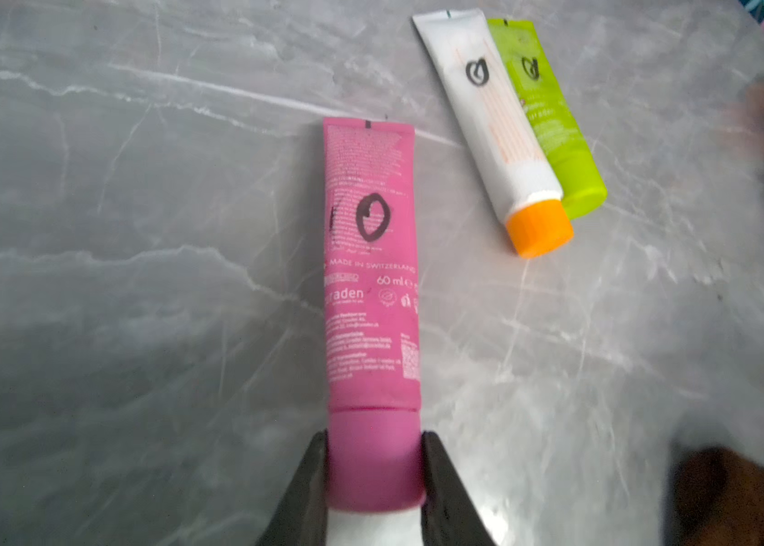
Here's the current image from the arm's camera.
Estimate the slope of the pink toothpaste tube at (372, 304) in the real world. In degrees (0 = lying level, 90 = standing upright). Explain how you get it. Ends: lower (375, 512); upper (370, 117)
Axis, upper to lower (right, down, forward): x=0.03, y=0.91, z=-0.41
Up: x=0.18, y=-0.30, z=-0.94
Result: 7°.
